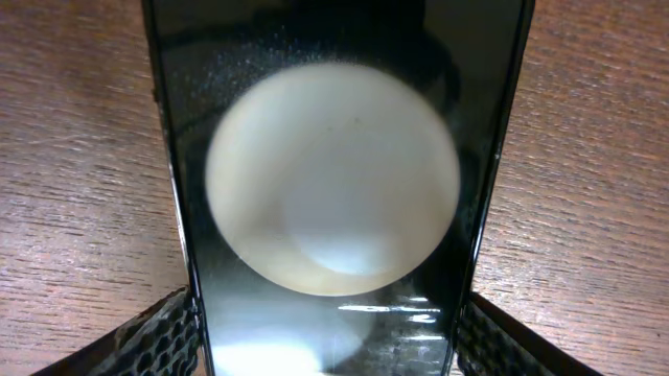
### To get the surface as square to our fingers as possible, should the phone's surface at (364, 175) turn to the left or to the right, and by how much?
turn it 4° to the left

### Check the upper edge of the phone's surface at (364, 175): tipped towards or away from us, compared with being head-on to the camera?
towards us

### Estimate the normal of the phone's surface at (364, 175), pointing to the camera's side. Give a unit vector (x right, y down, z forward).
(0.07, 0.34, -0.94)

